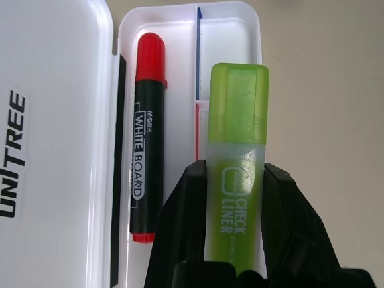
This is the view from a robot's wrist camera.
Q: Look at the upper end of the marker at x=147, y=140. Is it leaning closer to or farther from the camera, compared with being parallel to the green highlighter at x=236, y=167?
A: Farther from the camera
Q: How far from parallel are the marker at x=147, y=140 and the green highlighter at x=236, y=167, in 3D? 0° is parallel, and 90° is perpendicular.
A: 10°
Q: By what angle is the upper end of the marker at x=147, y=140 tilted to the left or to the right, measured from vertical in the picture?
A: To the right by 1°
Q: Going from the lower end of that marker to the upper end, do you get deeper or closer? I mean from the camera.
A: Deeper
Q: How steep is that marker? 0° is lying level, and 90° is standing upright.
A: 1°
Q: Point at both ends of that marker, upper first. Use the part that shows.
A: x=150, y=32 and x=145, y=242
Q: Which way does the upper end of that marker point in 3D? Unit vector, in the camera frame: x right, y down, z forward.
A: [0.00, -0.98, 0.21]
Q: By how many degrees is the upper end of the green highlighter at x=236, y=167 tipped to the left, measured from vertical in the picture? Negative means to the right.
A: -3
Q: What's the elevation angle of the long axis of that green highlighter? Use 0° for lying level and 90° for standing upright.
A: 8°
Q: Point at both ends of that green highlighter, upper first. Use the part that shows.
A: x=241, y=63 and x=231, y=273
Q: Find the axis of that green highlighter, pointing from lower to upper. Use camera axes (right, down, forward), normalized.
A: [0.04, -1.00, 0.04]
